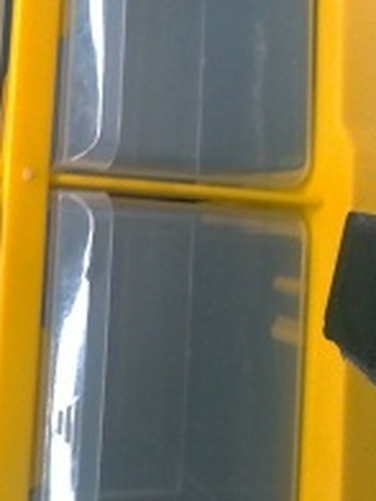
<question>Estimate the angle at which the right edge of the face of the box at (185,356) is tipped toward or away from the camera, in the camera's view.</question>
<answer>34° away from the camera</answer>
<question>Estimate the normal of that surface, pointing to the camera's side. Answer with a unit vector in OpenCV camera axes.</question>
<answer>[0.56, 0.02, -0.83]</answer>
